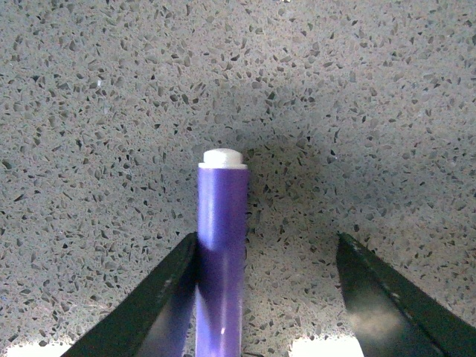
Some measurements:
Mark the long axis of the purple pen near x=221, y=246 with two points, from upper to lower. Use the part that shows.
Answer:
x=224, y=148 and x=217, y=356
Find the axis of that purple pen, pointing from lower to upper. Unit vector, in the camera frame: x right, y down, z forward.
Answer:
x=0.04, y=-1.00, z=-0.08
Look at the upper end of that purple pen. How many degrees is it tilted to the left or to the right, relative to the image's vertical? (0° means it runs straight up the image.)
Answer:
to the right by 2 degrees
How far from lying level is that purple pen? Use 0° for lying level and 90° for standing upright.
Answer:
2 degrees
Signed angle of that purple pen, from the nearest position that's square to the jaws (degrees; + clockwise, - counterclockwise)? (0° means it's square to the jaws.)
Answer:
1
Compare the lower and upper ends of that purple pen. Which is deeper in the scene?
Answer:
the lower end
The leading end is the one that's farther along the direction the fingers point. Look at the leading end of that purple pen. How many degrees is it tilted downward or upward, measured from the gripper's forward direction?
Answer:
upward by 66 degrees
